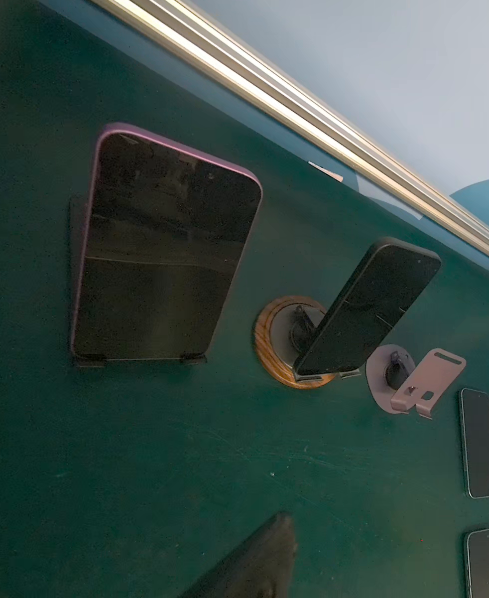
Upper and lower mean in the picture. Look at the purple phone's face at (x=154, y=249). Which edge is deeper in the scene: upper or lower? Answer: Lower.
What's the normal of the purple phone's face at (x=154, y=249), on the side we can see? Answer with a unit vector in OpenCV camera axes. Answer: x=0.17, y=0.65, z=-0.74
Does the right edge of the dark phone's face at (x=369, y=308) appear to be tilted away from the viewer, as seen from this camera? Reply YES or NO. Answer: YES
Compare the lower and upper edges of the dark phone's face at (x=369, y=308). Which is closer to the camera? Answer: Upper.
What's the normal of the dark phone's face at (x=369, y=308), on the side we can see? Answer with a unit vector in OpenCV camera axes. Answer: x=0.18, y=0.72, z=-0.66
